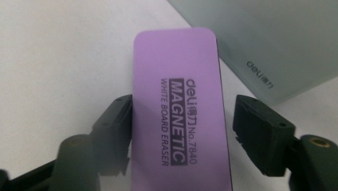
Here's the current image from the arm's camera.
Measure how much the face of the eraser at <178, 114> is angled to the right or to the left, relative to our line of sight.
0 deg
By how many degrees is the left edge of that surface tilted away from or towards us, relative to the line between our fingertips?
Away by 4 deg
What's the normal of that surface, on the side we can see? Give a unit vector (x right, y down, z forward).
(-0.06, -0.22, -0.97)
